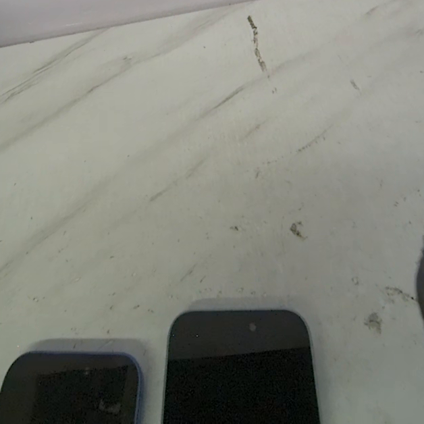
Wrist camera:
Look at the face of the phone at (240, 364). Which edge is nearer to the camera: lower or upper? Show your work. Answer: Normal (right, down, forward): (-0.14, -0.51, -0.85)
Result: Lower.
